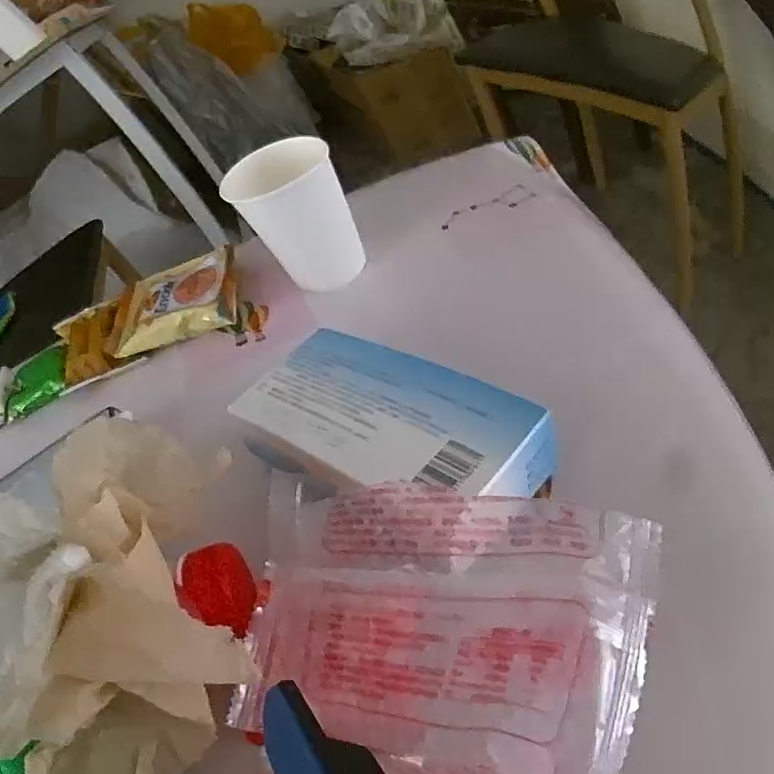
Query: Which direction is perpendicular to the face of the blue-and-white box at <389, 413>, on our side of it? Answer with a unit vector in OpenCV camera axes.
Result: [-0.22, -0.77, -0.60]
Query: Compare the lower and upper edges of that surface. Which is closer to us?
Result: lower
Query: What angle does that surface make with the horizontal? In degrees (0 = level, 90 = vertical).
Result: 8 deg
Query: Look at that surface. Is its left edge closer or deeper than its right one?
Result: deeper
